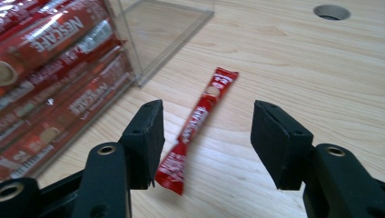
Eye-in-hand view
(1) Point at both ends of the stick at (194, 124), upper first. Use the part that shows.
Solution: (228, 67) and (159, 184)
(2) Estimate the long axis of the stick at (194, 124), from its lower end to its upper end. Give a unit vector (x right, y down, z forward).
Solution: (0.43, -0.66, 0.61)
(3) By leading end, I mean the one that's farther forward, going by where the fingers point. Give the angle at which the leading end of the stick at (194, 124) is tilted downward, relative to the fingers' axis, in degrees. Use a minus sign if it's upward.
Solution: -30
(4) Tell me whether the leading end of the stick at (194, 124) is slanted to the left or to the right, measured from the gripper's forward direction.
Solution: To the right
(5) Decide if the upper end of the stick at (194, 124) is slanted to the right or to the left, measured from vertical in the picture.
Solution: To the right
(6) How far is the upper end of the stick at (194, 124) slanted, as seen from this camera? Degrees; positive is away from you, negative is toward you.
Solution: 39
